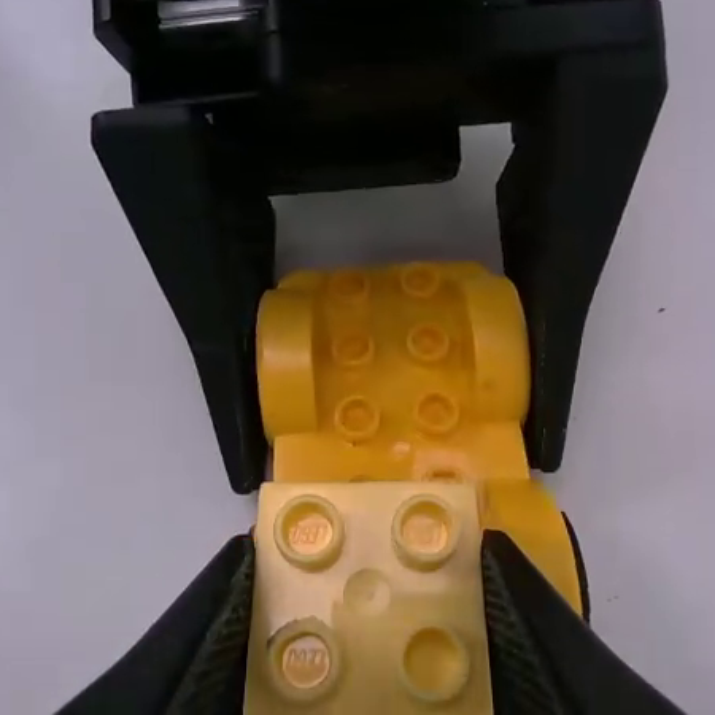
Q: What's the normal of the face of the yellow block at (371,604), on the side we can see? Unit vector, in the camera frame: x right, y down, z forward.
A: (0.00, -0.49, -0.87)
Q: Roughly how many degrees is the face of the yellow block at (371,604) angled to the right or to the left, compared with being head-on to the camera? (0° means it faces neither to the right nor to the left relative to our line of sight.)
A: 1° right
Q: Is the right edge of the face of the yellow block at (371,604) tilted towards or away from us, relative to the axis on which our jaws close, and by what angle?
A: 1° away
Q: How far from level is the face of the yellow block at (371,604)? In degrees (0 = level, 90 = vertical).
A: 3°
